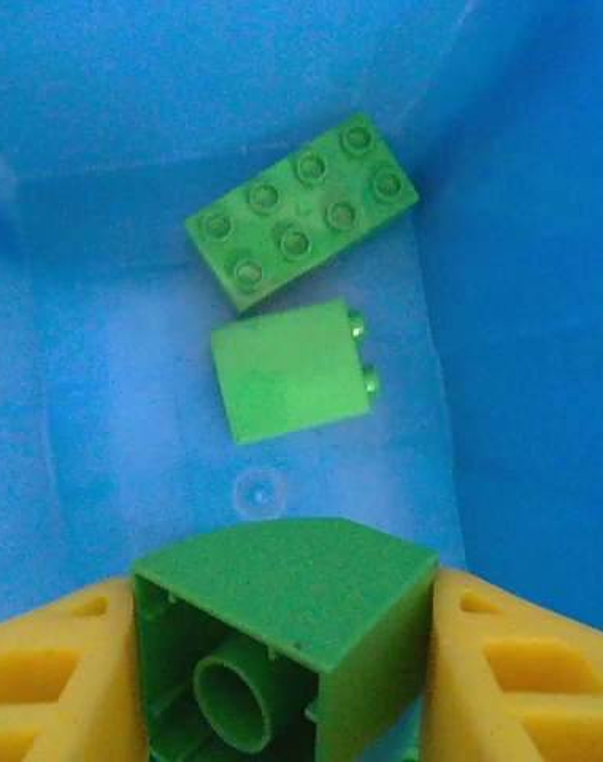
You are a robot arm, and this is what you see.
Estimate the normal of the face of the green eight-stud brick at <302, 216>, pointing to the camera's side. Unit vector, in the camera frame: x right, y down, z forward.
x=0.08, y=0.02, z=-1.00
